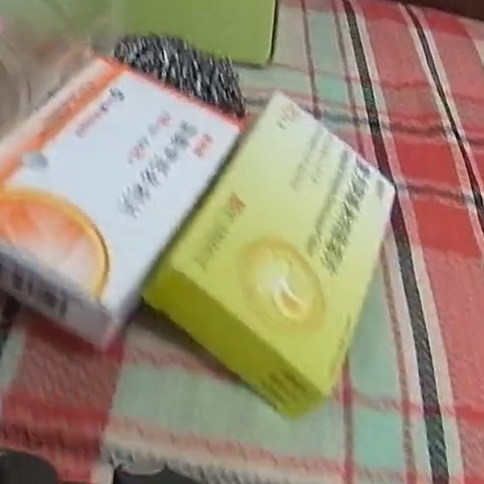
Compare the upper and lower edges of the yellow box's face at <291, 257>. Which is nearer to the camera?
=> the lower edge
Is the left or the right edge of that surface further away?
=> the right edge
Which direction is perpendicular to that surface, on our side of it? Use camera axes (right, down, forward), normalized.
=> [0.50, -0.56, -0.66]
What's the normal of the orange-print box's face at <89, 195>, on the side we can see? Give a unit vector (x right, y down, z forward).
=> [0.34, -0.66, -0.66]
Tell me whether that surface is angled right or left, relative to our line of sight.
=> right
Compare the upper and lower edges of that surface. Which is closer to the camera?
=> the lower edge
